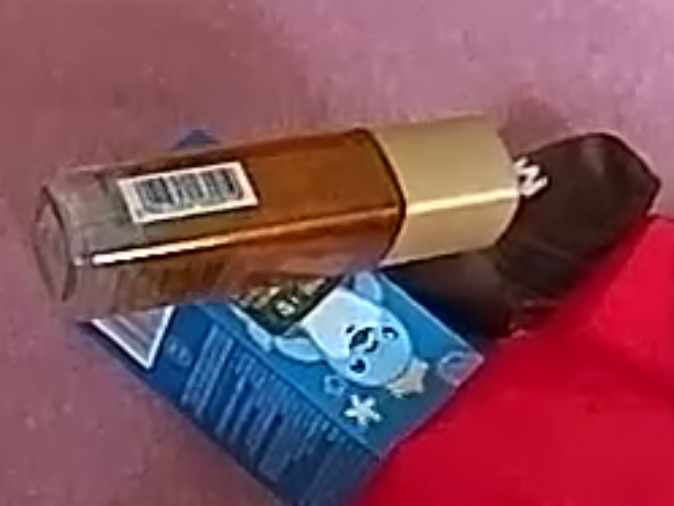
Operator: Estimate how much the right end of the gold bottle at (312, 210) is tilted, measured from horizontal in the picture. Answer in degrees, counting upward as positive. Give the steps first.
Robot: Ends: right (586, 163); left (39, 260)
Result: 10
